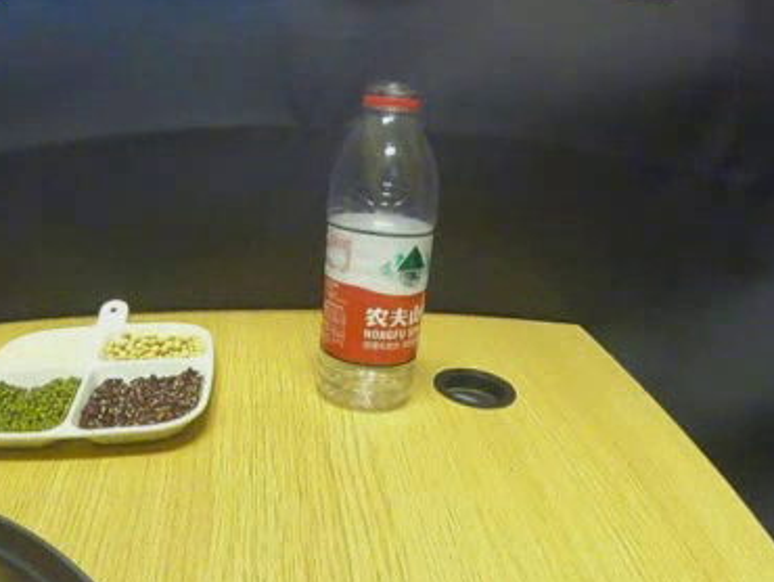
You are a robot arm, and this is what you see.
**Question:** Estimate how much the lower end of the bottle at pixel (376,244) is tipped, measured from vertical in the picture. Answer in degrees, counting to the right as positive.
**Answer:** -6

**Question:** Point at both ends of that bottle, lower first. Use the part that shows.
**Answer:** (356,409) and (390,82)

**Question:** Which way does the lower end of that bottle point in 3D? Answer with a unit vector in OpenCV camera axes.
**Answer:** [-0.12, 0.98, 0.15]

